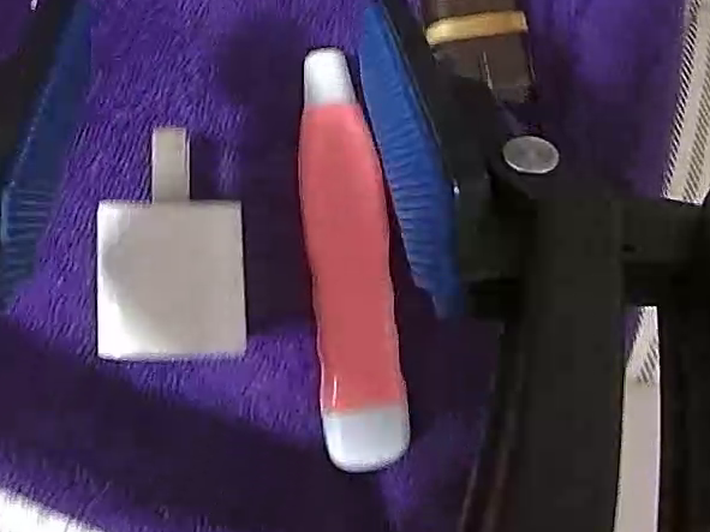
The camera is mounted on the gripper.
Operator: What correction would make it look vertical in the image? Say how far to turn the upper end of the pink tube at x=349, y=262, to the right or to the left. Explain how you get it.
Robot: Ends: upper x=323, y=49; lower x=371, y=470
Result: Turn it 6 degrees to the right.
